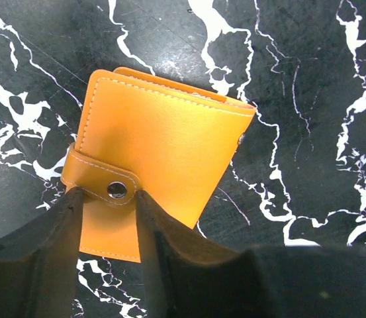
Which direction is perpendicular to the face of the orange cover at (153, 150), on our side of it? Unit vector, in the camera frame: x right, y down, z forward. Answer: (0.20, 0.44, -0.87)
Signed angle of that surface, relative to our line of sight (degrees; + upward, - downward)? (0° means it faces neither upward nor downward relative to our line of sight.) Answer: -25
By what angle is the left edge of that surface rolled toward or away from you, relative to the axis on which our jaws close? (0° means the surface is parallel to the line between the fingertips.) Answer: 1 deg away
